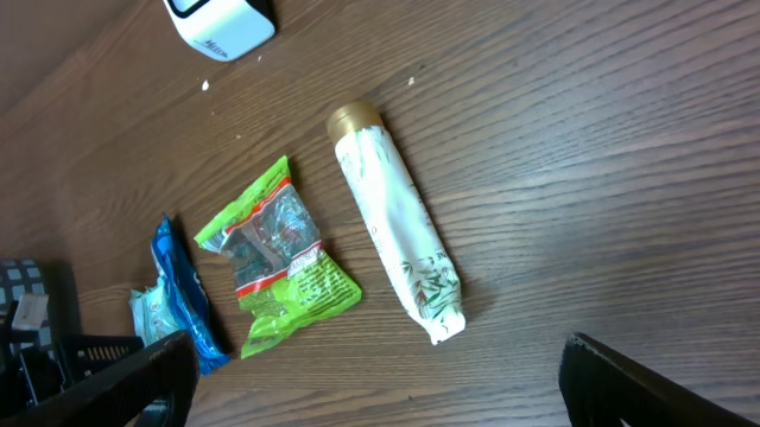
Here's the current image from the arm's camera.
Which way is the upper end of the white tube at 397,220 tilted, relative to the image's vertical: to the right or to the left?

left

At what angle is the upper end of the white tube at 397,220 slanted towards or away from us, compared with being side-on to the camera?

away by 8°

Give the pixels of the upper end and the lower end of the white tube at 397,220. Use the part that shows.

345,105 and 451,337

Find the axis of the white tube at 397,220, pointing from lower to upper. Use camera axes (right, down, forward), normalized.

(-0.41, -0.90, 0.15)

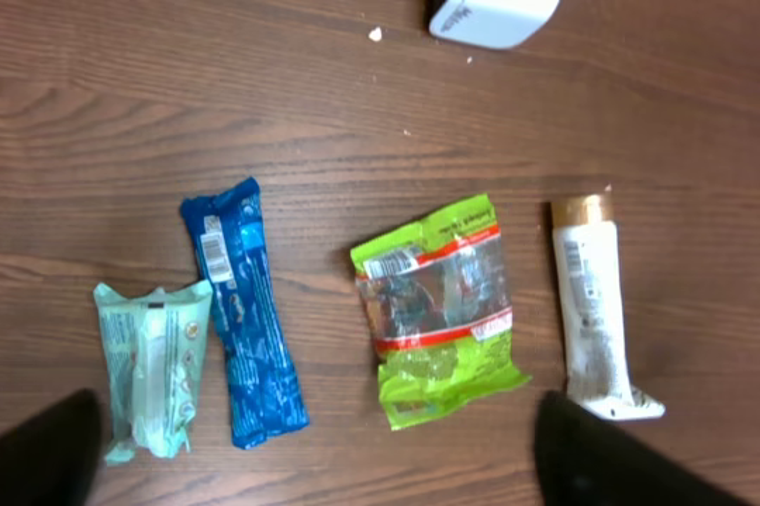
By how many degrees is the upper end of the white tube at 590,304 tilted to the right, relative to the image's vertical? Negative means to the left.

-8

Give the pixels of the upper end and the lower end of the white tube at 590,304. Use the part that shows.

576,197 and 605,418

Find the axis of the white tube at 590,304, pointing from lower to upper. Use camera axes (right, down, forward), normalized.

(-0.16, -0.99, -0.07)

